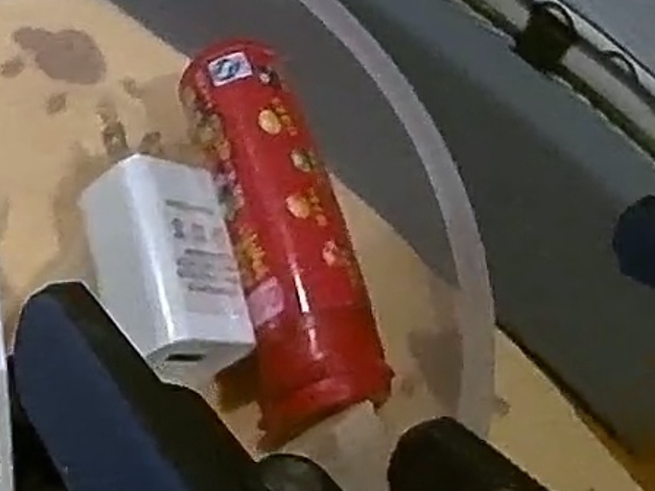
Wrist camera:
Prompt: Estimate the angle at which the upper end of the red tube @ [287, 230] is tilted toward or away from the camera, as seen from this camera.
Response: 21 degrees away from the camera.

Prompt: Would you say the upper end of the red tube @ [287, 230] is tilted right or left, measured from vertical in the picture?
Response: Left.

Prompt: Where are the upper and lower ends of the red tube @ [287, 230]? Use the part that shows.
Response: [222, 41] and [334, 422]

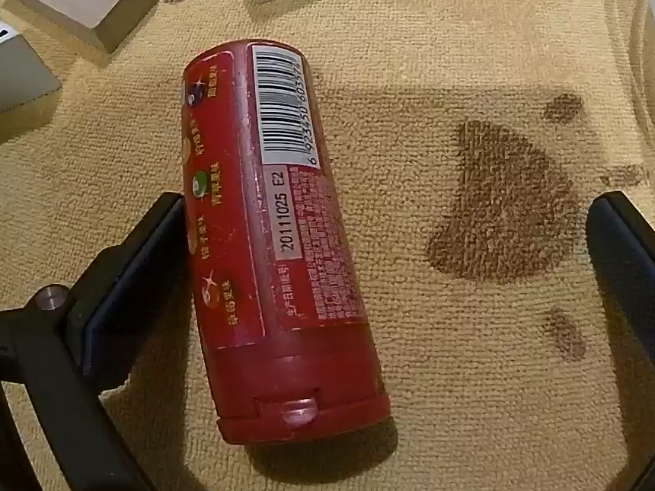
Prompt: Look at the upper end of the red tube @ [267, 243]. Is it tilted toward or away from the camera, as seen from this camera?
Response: Away from the camera.

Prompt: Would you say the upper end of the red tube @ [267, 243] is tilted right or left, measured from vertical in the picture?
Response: Left.

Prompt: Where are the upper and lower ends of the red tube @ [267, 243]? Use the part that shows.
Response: [236, 41] and [319, 437]

